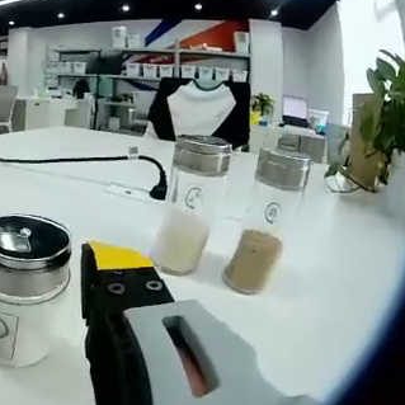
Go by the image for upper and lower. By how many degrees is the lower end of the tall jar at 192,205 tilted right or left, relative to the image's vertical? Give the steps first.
Ends: lower 170,273; upper 205,136
Result: Left by 15 degrees

